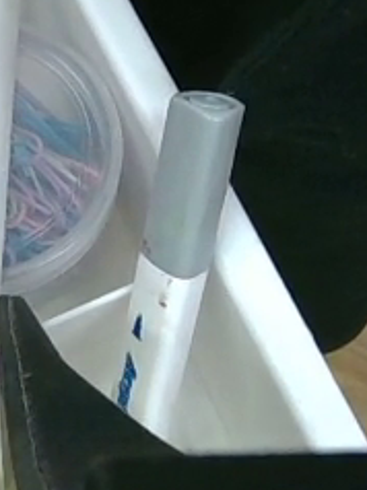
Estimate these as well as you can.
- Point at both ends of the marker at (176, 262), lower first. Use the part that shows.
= (140, 432) and (212, 92)
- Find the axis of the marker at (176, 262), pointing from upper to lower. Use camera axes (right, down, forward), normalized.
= x=-0.19, y=0.89, z=0.41
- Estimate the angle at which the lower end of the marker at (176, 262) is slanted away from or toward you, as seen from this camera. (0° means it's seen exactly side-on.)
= Away by 27°.
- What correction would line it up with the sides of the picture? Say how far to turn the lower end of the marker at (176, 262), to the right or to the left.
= Turn it right by 12°.
